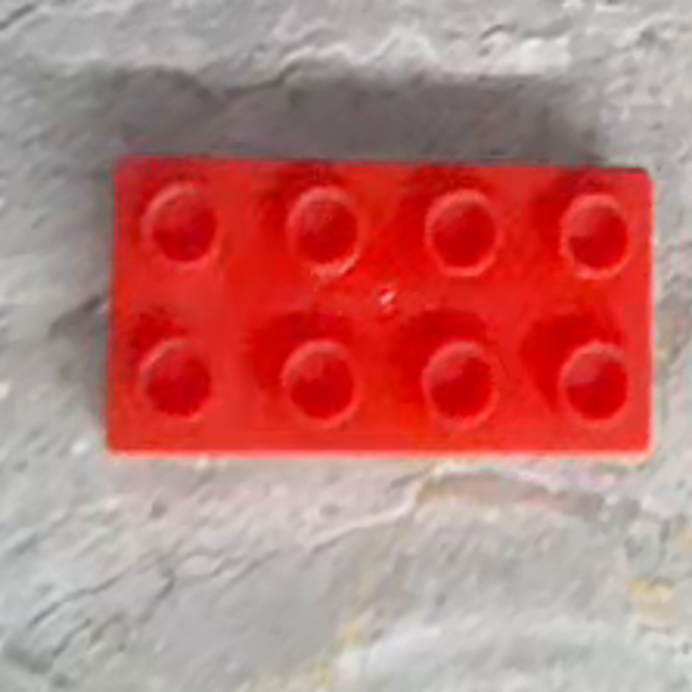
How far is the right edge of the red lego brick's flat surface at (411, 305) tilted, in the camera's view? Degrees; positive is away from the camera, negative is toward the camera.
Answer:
6
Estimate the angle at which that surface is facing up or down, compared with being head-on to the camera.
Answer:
up by 3°
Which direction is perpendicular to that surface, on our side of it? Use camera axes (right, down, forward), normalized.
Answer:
x=0.07, y=-0.03, z=-1.00
